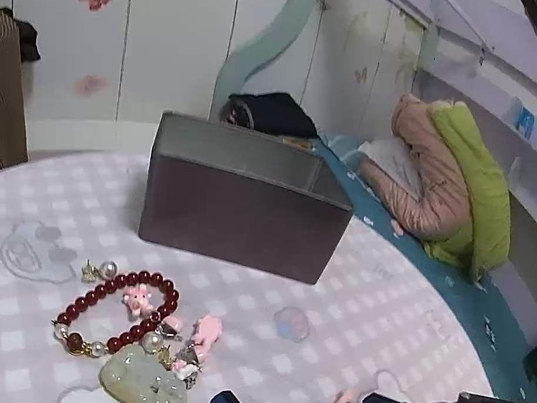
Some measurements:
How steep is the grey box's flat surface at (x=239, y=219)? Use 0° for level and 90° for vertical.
90 degrees.
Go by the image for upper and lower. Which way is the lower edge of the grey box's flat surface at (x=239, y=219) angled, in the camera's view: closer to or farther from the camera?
Farther from the camera.
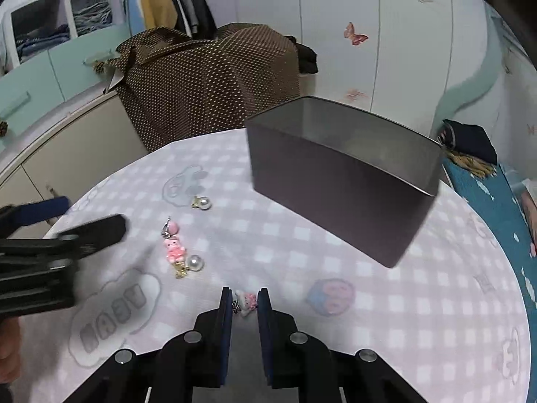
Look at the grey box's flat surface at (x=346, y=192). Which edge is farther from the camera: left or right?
The left edge.
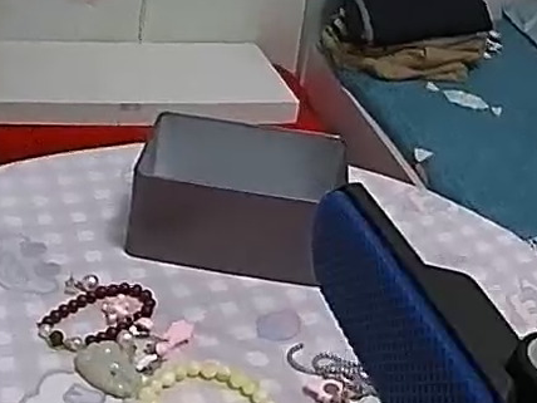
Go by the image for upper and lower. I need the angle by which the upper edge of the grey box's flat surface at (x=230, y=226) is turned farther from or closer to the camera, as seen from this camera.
34 degrees closer to the camera.
